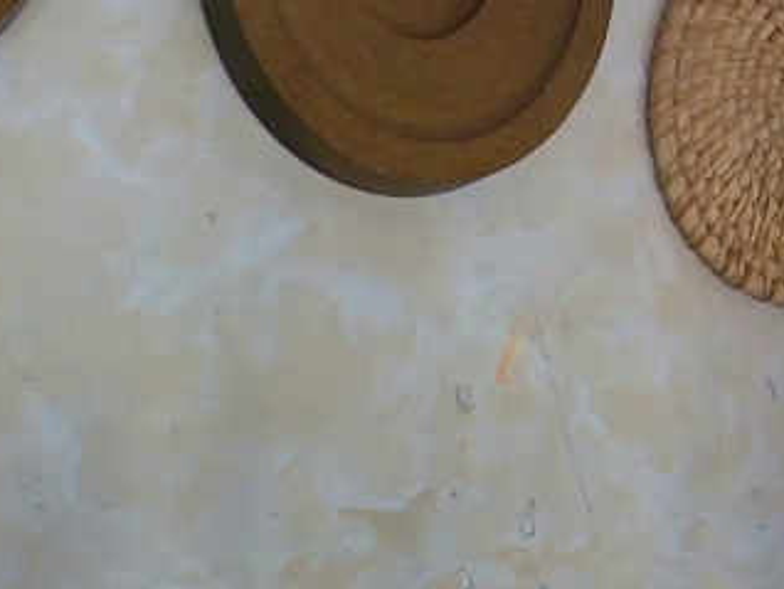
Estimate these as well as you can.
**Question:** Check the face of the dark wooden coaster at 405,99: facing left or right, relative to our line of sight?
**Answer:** Right

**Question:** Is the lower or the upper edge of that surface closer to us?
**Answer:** Lower

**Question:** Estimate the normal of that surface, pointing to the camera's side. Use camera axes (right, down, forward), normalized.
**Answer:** [0.57, -0.18, -0.80]

